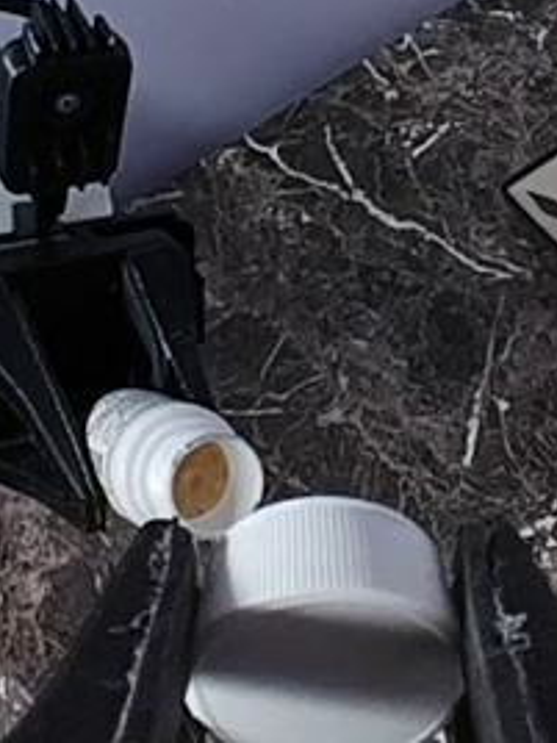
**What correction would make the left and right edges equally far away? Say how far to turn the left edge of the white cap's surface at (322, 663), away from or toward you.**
0 degrees.

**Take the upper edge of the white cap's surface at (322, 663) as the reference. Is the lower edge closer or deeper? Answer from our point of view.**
Deeper.

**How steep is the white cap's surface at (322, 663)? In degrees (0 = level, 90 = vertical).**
65 degrees.

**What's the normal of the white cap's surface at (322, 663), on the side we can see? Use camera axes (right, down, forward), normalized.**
[-0.05, 0.46, -0.89]

